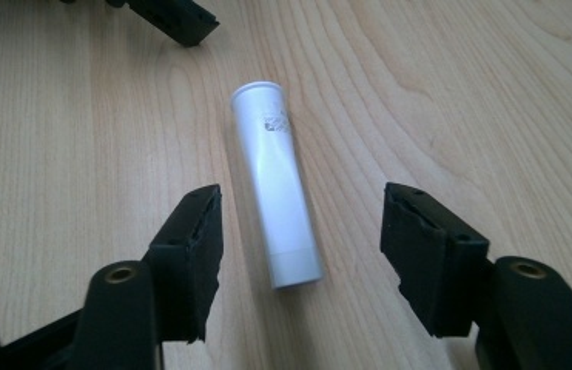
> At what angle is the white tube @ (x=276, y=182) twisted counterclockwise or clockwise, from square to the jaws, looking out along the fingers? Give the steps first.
Ends: upper (x=252, y=82); lower (x=300, y=282)
Axis, lower to upper (right, down, forward): (-0.23, -0.92, 0.32)
Fingers: (-0.03, -0.31, 0.95)
Result: counterclockwise by 16°
